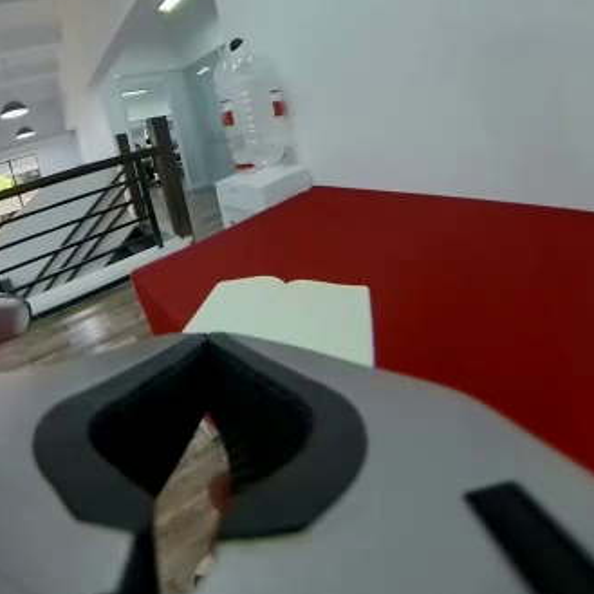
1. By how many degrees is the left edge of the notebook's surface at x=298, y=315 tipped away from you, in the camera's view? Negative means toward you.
5
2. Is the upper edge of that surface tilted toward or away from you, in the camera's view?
away
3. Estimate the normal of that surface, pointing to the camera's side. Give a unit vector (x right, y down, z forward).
(-0.07, -0.79, -0.61)
